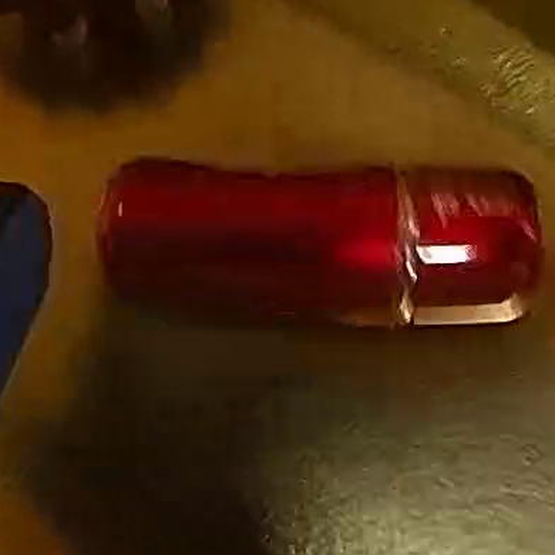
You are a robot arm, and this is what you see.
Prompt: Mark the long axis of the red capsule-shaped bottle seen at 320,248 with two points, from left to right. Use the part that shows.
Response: 97,230 and 544,253

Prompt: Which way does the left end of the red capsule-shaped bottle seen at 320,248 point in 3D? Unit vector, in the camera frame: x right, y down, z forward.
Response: x=-1.00, y=-0.06, z=0.03

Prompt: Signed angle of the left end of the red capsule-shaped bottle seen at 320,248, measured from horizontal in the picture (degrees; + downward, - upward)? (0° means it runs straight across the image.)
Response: -3

